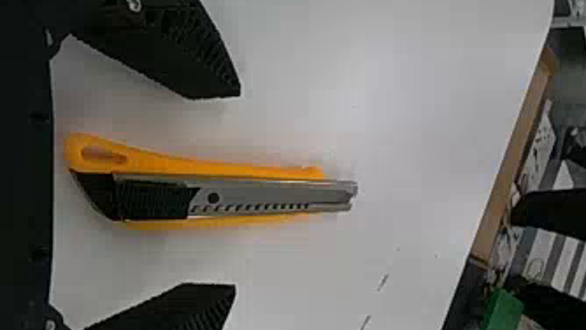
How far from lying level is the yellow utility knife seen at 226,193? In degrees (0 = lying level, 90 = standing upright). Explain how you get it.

Ends: left 59,188; right 356,198
Axis, right to left (right, down, forward): (-0.78, -0.08, -0.62)
Up: (0.58, 0.15, -0.80)
Result: 2°

